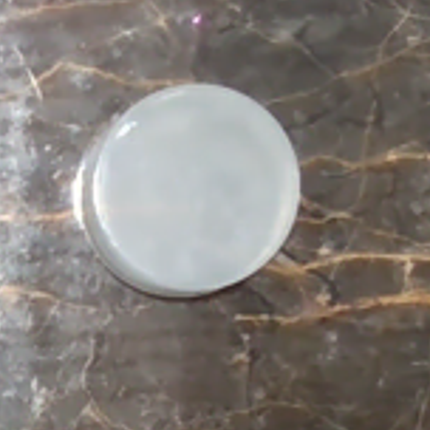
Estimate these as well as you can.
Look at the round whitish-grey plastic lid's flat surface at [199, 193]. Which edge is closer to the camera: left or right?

left

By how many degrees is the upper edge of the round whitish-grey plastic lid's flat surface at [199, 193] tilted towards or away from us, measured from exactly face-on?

4° away

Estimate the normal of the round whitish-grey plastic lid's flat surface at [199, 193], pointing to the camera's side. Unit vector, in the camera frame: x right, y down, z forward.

(0.19, -0.05, -0.98)

